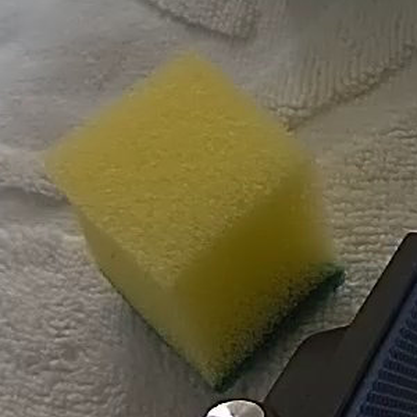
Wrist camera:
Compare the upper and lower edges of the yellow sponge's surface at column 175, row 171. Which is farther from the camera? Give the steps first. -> Normal (right, down, forward): [-0.39, -0.54, -0.74]
Result: the upper edge
